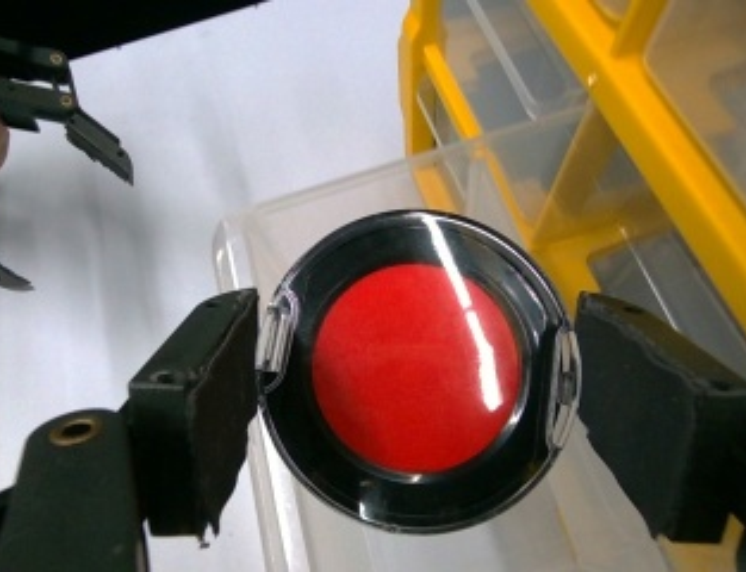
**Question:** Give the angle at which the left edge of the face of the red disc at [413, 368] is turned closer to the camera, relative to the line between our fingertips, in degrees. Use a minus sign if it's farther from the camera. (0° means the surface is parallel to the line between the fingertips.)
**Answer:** -4

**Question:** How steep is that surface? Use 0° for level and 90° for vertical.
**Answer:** 19°

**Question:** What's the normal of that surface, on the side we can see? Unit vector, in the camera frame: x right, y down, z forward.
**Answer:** x=-0.04, y=-0.08, z=-1.00

